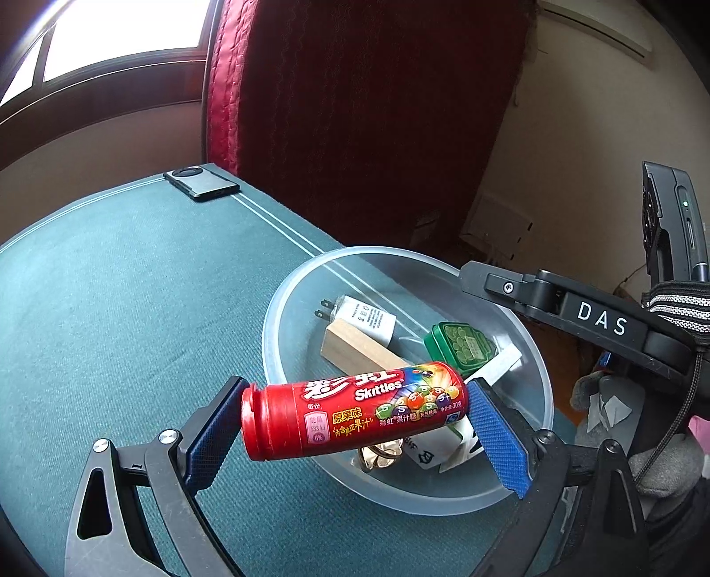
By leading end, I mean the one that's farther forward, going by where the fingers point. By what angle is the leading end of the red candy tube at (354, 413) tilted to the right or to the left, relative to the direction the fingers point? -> 74 deg to the right
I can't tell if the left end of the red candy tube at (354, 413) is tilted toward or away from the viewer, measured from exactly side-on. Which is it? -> toward the viewer
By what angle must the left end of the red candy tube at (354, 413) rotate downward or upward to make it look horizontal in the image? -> turn it 12 deg upward
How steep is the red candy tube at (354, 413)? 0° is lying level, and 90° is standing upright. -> 9 deg
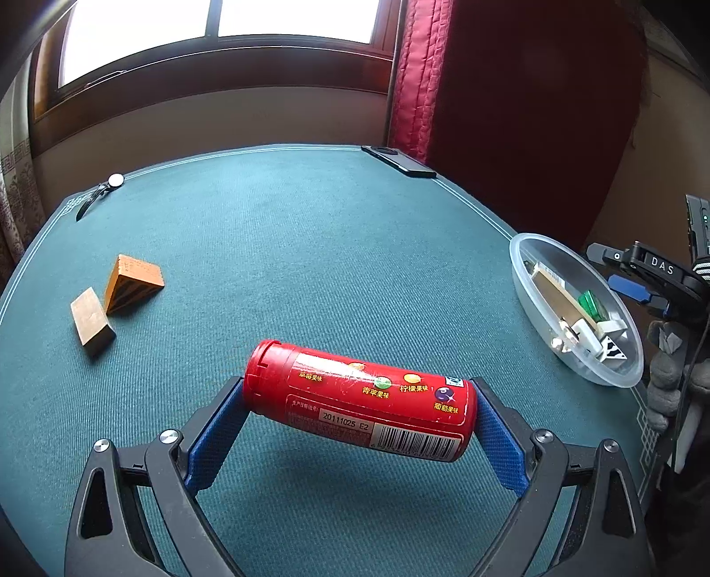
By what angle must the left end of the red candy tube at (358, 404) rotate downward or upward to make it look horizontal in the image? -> turn it 13 deg downward
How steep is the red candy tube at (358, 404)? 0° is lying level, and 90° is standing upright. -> 8 deg
